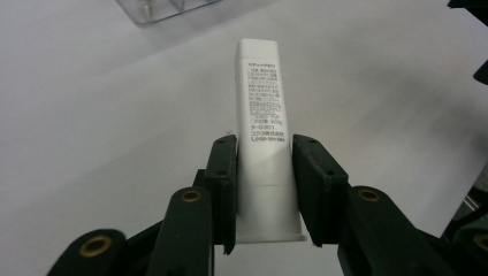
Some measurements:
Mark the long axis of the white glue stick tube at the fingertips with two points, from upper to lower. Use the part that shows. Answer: x=256, y=38 and x=269, y=241
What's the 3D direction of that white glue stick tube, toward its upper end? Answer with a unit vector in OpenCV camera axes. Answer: x=-0.03, y=-0.91, z=0.40
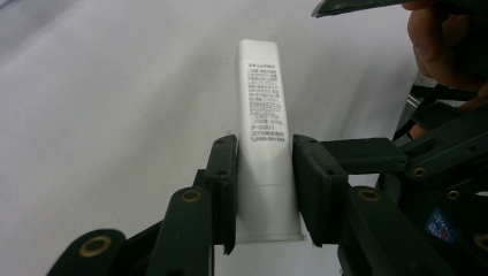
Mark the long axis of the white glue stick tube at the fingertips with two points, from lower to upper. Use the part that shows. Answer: x=265, y=241 and x=261, y=39
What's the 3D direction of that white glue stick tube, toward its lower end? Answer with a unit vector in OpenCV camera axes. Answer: x=-0.01, y=0.95, z=-0.31
